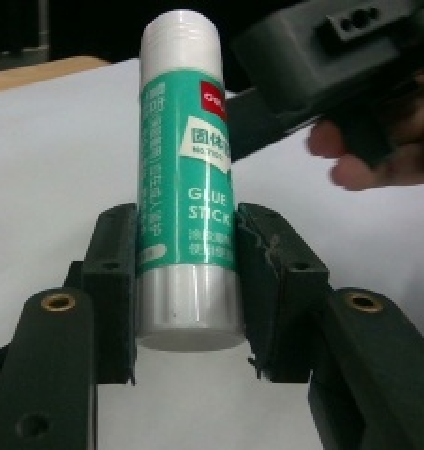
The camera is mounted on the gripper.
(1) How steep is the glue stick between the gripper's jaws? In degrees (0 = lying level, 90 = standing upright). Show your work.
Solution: Ends: lower column 187, row 349; upper column 181, row 10
Axis, upper to lower (right, down, forward): x=0.04, y=0.92, z=-0.38
Up: x=0.23, y=-0.78, z=-0.58
Result: 30°
